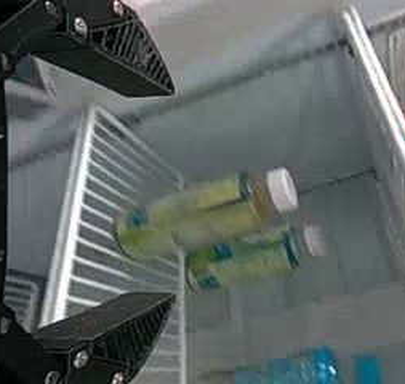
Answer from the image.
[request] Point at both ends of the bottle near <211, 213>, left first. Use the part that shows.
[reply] <117, 242> and <295, 188>
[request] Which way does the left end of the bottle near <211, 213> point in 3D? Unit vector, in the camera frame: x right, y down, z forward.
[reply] [-0.89, 0.28, 0.35]
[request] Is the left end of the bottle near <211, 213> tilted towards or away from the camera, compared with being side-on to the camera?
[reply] away
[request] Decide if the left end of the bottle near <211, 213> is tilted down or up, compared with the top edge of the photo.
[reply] down
